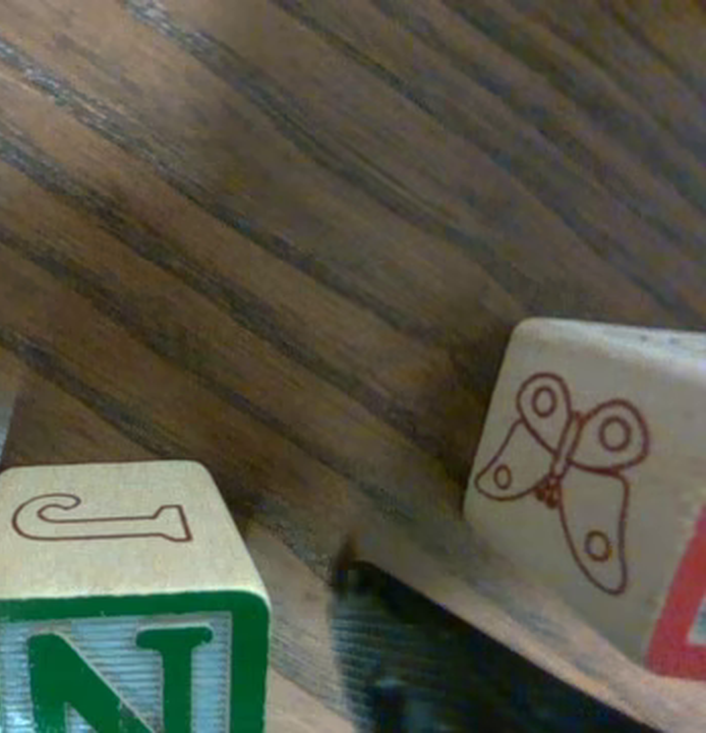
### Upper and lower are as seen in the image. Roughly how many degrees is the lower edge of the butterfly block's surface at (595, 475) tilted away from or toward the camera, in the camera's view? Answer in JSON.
{"direction": "toward", "degrees": 4}

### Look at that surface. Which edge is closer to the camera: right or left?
Right.

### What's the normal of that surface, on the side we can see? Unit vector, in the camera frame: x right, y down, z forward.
x=-0.89, y=-0.10, z=-0.45

